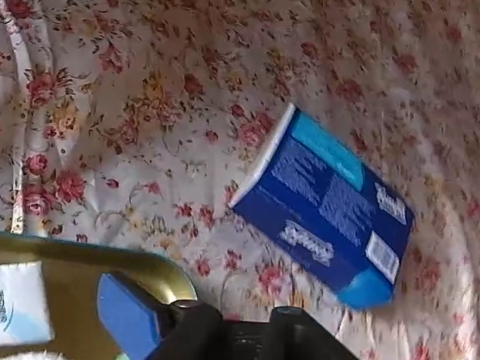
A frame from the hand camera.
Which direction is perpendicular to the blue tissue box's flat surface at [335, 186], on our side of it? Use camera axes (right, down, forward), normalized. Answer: x=0.41, y=-0.46, z=-0.79
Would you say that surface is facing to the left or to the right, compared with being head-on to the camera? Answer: right
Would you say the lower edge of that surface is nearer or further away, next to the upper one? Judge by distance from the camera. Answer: nearer
